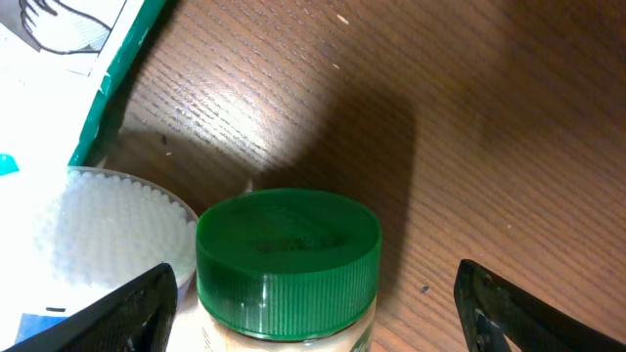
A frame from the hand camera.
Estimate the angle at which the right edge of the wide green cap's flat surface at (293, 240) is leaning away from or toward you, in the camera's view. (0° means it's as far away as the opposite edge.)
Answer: 3° away
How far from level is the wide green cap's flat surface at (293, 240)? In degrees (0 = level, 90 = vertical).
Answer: 81°
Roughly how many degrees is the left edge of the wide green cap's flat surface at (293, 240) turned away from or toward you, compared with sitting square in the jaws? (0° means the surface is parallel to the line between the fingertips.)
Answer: 3° toward
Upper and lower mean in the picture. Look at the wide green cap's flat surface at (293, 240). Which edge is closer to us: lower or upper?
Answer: lower
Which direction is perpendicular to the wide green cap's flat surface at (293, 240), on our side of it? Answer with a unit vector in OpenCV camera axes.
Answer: x=0.07, y=-0.88, z=-0.46
